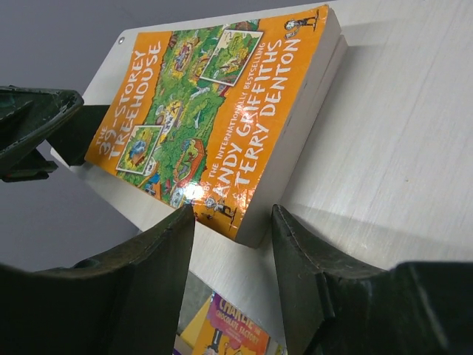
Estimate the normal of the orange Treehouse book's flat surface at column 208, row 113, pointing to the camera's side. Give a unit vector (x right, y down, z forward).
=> (-0.60, -0.33, -0.73)
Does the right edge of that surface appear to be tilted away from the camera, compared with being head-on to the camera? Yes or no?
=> No.
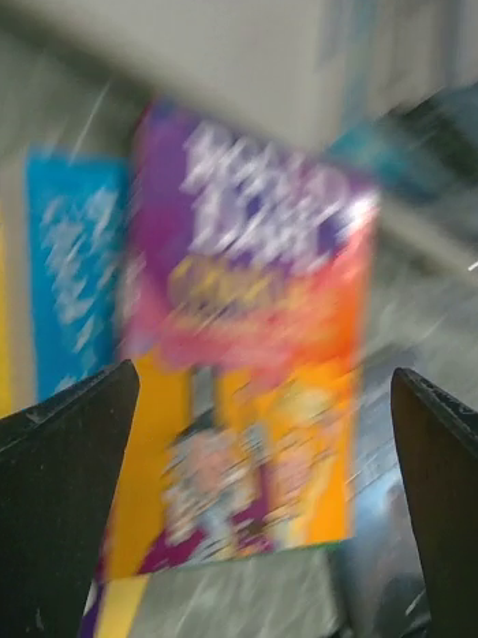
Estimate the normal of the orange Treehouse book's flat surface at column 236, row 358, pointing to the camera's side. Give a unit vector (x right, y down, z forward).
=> (0.55, -0.05, -0.83)
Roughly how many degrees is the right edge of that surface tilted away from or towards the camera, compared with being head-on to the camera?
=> 33° away.
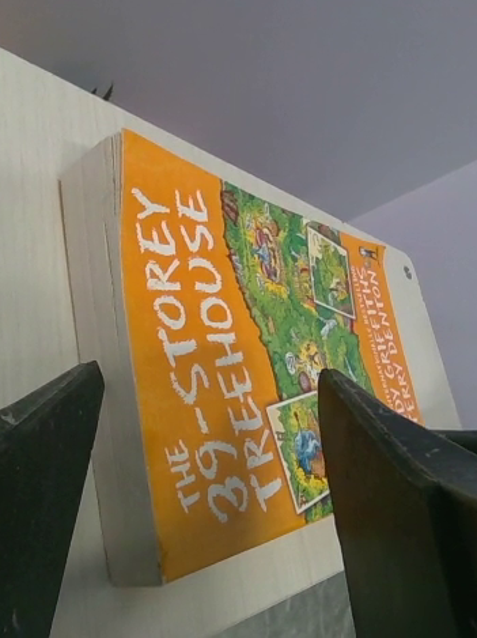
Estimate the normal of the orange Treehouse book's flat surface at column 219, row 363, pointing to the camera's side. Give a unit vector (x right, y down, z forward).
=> (0.76, -0.29, -0.58)
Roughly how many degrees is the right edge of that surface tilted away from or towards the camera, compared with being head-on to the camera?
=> 50° away.
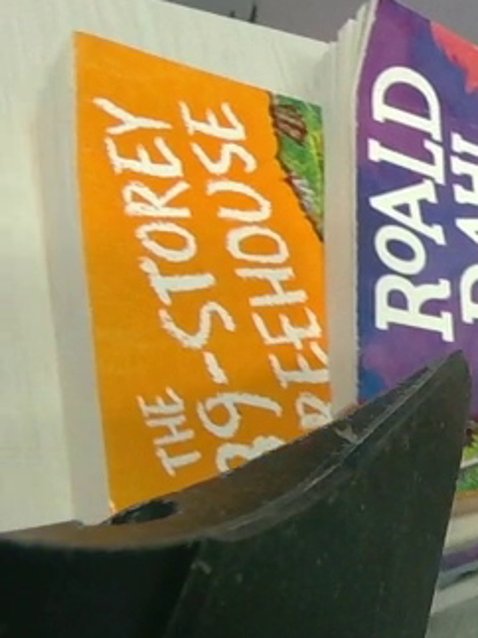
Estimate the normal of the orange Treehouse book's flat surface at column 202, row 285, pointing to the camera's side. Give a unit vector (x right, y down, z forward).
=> (0.35, -0.43, -0.83)
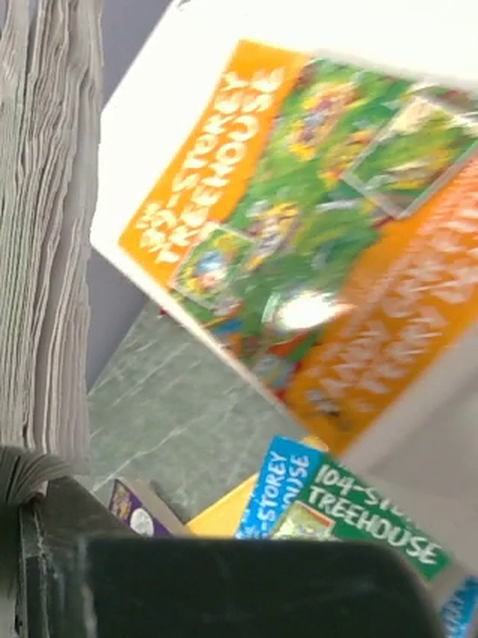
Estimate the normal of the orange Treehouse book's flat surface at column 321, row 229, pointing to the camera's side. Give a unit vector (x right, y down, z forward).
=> (-0.58, -0.35, -0.73)
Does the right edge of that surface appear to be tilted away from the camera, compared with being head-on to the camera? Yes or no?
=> No.
